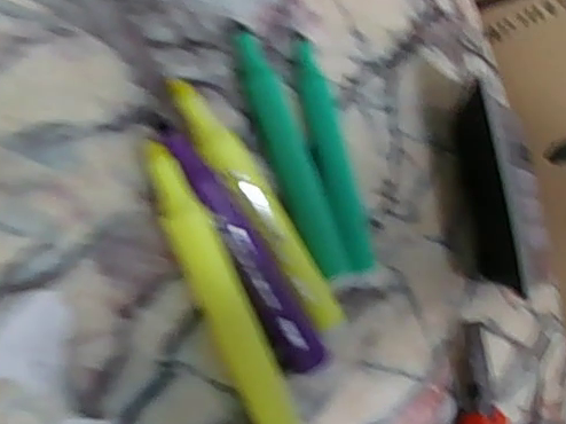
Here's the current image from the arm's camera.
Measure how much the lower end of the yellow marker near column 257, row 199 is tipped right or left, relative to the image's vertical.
34 deg right

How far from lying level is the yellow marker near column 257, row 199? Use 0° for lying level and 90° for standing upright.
3 deg

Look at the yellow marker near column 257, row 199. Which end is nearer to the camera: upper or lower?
Upper

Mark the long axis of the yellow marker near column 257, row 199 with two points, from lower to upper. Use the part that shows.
column 338, row 323 and column 175, row 77

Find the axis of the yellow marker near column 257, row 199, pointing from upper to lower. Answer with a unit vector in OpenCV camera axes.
x=0.52, y=0.79, z=0.32

